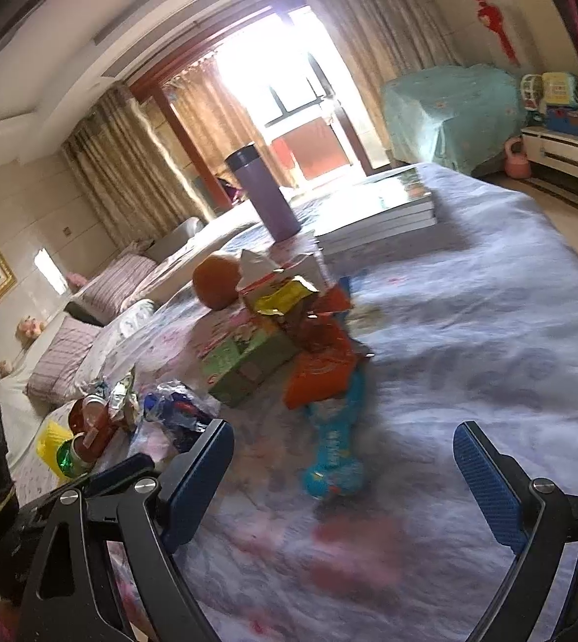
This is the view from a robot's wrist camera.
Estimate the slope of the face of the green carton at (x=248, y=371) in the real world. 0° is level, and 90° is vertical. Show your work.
Normal (right, down, forward): x=0.26, y=0.12, z=-0.96
Up: x=-0.51, y=-0.72, z=-0.48
Result: 76°

